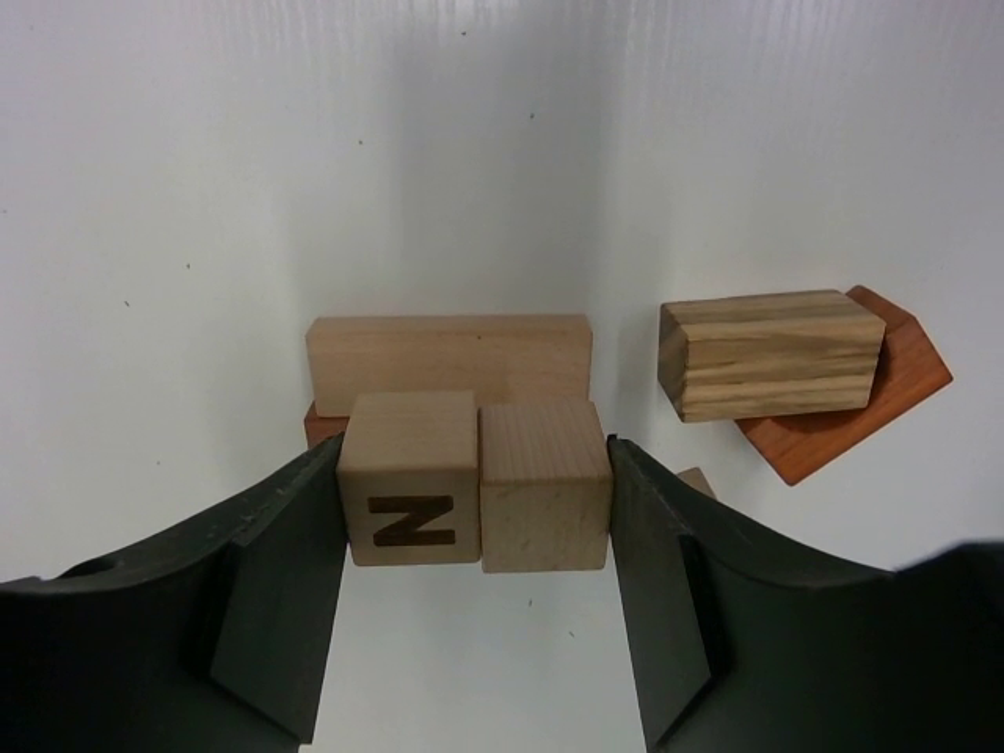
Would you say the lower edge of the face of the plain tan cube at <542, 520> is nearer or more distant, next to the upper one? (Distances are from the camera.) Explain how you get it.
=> Normal (right, down, forward): [0.05, 0.52, -0.85]
Result: more distant
